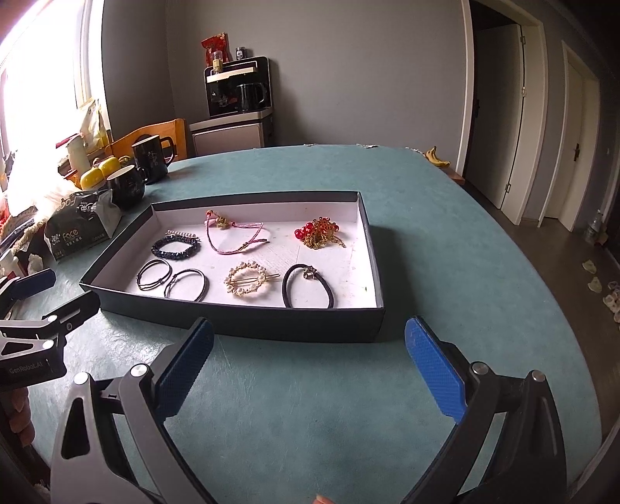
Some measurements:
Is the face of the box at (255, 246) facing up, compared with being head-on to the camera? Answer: yes
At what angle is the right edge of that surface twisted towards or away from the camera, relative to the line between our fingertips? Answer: towards by 3 deg
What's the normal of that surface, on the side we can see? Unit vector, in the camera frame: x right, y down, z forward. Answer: [-0.04, -0.77, -0.63]
